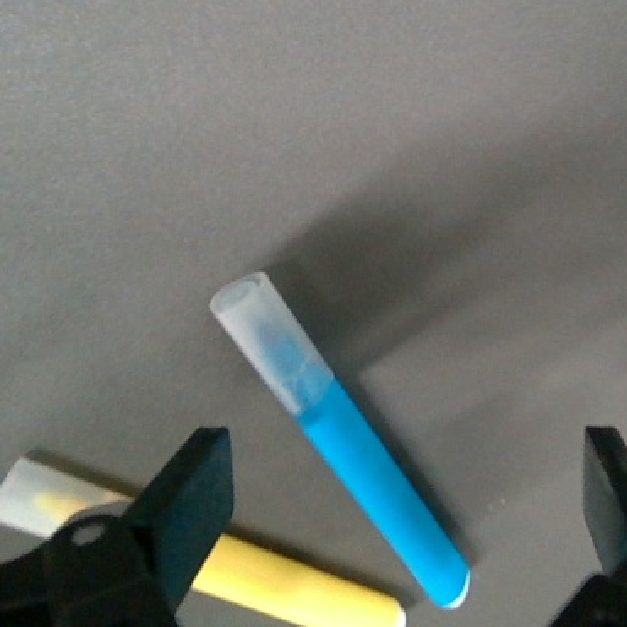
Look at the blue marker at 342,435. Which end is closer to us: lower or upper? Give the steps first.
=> Ends: lower 464,600; upper 230,283
Axis, upper to lower (right, down, forward): [0.51, 0.75, 0.43]
Result: the upper end
